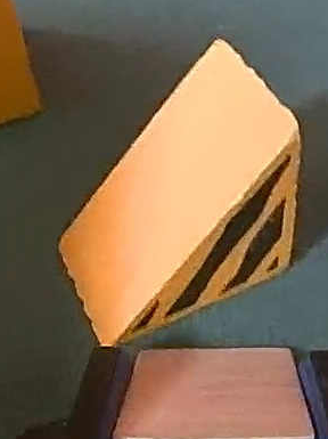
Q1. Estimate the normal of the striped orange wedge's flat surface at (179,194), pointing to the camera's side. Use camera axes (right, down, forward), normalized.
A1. x=-0.69, y=-0.18, z=-0.70

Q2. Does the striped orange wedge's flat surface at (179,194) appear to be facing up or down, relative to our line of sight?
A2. Up

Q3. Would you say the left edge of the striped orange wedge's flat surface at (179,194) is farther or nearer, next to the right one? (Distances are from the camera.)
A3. Farther

